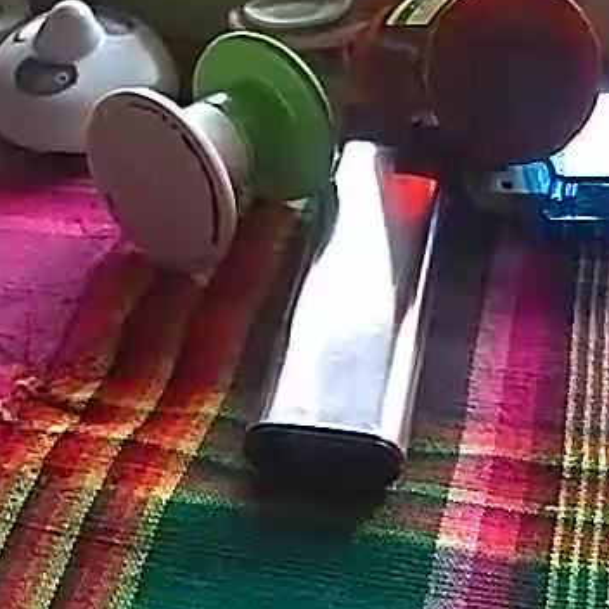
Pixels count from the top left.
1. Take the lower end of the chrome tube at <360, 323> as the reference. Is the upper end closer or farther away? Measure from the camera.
Farther away.
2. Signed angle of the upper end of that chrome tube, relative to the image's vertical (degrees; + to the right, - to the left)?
12
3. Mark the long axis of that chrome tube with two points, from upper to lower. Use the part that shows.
<397, 147> and <322, 499>
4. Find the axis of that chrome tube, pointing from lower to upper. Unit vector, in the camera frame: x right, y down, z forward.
x=0.18, y=-0.64, z=0.75
